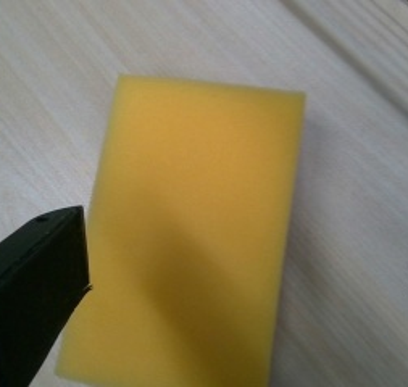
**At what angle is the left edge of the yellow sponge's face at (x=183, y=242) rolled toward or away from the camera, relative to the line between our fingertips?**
8 deg away

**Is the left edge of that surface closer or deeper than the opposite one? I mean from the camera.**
Deeper

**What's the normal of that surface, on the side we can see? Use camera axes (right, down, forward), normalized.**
[-0.15, -0.12, -0.98]

